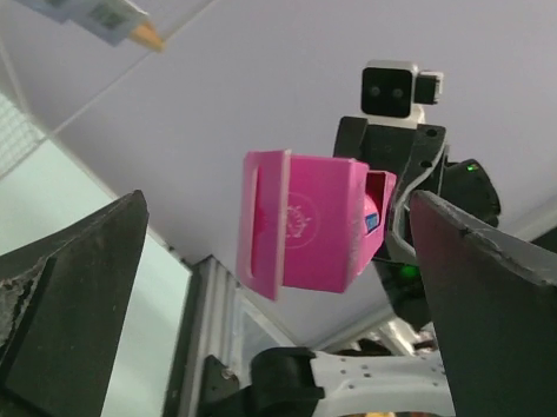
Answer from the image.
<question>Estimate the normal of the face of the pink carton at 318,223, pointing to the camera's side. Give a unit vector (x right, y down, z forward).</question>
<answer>x=-0.14, y=0.03, z=-0.99</answer>
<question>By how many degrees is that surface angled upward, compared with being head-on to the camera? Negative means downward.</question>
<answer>-4</answer>
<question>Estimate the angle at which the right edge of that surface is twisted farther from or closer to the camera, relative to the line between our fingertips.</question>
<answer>closer by 7°</answer>
